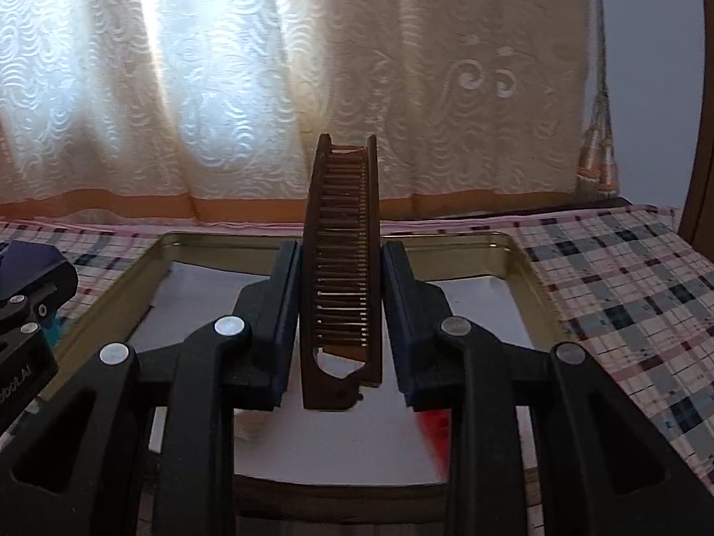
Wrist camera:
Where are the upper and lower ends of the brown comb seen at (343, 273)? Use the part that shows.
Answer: (347, 134) and (339, 410)
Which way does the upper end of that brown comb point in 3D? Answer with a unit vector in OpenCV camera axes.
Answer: x=0.01, y=-0.92, z=0.40
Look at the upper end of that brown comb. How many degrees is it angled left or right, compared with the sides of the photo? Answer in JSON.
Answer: {"direction": "right", "degrees": 2}
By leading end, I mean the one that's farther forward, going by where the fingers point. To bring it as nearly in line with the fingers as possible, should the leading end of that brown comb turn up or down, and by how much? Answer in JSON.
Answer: {"turn": "down", "degrees": 35}
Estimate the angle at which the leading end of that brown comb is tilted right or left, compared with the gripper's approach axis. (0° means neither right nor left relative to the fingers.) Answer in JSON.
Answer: {"direction": "right", "degrees": 2}
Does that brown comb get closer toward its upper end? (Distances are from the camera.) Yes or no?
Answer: no
